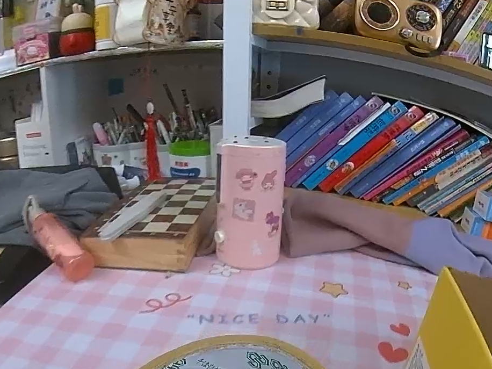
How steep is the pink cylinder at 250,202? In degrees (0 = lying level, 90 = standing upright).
88 degrees.

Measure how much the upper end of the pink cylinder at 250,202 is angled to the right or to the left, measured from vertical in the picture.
2 degrees right.

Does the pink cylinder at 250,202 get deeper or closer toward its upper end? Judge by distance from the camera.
Closer.

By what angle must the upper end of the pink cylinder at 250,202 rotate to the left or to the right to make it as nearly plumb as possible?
Turn it 1 degree right.

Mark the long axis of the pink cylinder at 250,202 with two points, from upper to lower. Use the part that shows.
252,136 and 247,268

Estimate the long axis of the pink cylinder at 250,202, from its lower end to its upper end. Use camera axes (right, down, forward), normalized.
[0.03, -0.97, -0.26]

